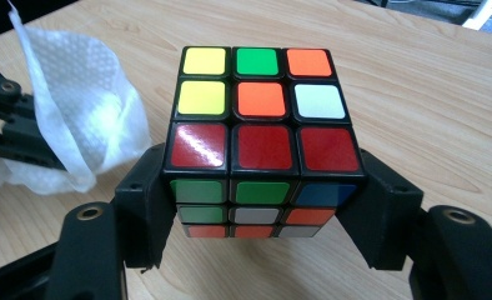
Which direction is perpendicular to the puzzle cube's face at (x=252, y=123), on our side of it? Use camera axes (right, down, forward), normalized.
[0.07, -0.52, -0.85]

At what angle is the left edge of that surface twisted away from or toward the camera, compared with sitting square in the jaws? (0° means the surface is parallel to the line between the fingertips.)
0 degrees

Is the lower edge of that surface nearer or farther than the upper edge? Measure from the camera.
nearer

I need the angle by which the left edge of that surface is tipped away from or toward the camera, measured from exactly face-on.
toward by 6 degrees

